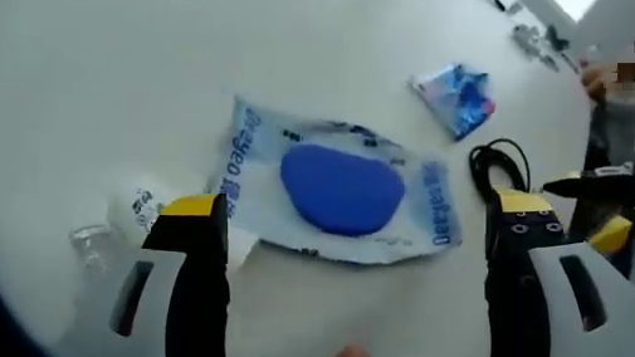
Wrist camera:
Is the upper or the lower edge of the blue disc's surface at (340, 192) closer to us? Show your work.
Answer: Normal (right, down, forward): [0.30, -0.35, -0.89]
Result: lower
